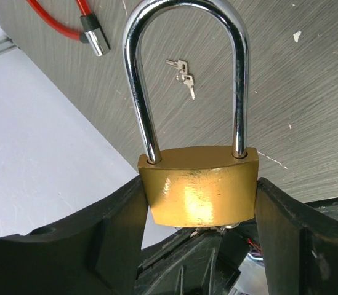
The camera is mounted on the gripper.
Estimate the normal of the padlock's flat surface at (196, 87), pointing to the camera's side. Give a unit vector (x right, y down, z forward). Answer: (-0.65, 0.60, -0.46)
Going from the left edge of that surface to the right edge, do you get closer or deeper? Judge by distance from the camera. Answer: Closer
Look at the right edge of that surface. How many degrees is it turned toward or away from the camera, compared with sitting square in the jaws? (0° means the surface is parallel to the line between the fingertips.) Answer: 36° toward
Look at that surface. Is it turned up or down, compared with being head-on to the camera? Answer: Down
